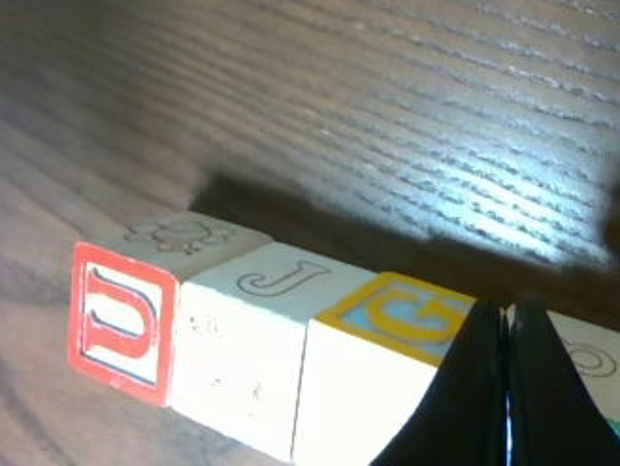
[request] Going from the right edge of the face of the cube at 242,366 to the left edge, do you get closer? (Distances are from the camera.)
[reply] No.
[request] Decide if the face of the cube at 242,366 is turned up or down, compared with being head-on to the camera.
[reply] Down.
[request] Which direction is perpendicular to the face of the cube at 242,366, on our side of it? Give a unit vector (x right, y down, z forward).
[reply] (-0.57, 0.21, -0.79)
